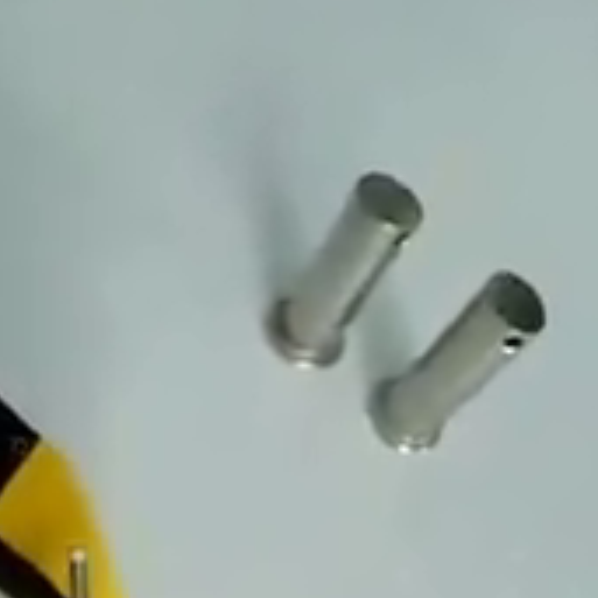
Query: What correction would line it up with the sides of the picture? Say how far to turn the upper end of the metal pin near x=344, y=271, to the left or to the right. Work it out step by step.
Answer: Ends: upper x=401, y=184; lower x=284, y=358
Result: turn it 34 degrees left
